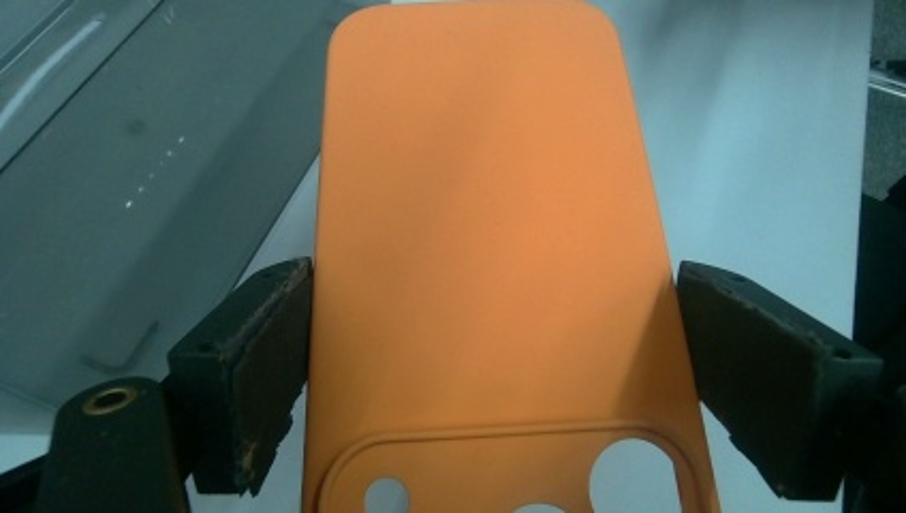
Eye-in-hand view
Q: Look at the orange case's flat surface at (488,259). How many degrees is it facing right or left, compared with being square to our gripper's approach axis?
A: Right by 1°.
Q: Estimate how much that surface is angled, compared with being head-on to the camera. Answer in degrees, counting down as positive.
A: -21
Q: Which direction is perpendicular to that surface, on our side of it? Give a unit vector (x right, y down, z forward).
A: [0.01, -0.36, -0.93]
